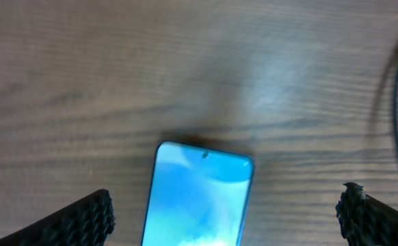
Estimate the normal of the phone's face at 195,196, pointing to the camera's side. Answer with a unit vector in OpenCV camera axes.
x=-0.14, y=0.06, z=-0.99
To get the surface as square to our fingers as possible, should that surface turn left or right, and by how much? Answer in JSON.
{"turn": "right", "degrees": 3}
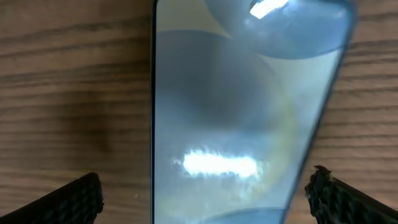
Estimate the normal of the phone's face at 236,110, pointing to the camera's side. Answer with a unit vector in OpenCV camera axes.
x=-0.04, y=0.33, z=-0.94
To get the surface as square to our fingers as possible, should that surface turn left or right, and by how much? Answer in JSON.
{"turn": "right", "degrees": 2}
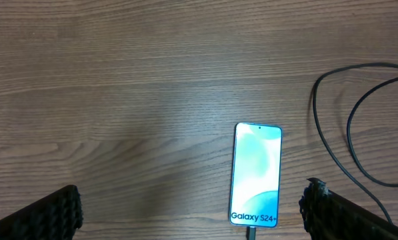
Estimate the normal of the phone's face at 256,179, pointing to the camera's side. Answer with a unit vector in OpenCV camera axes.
x=0.09, y=-0.10, z=-0.99
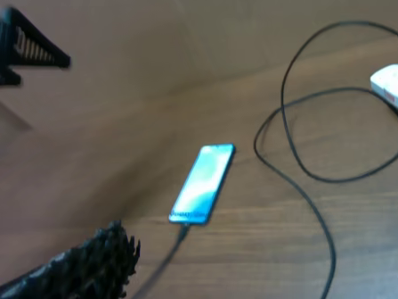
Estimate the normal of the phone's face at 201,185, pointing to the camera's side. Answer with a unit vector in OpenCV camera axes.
x=-0.51, y=-0.63, z=-0.58
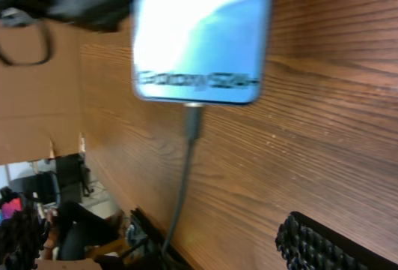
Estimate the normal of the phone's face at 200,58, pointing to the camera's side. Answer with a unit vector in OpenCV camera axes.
x=-0.14, y=0.19, z=-0.97
